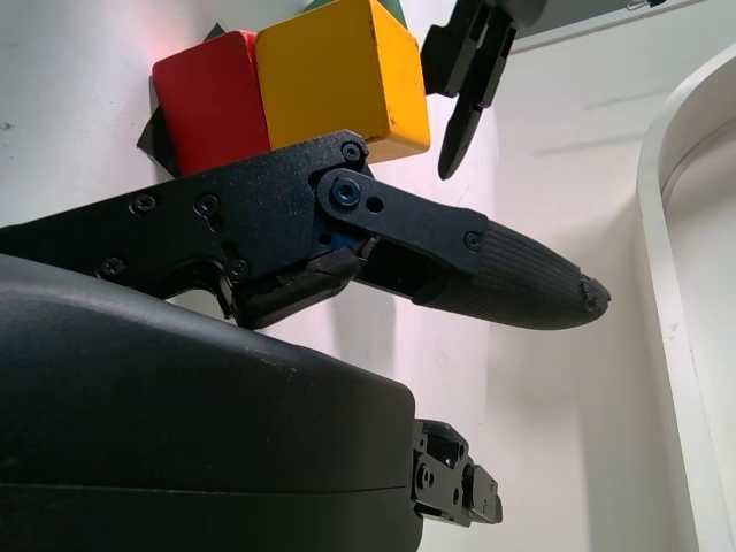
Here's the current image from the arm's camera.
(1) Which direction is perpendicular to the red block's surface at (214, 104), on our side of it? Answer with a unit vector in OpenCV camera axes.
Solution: x=-0.37, y=0.31, z=-0.87
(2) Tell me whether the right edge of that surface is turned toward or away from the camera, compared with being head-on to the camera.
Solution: Toward
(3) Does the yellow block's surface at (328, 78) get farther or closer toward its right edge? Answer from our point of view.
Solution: Closer
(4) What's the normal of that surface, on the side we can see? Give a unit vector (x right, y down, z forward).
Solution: x=-0.39, y=0.16, z=-0.90
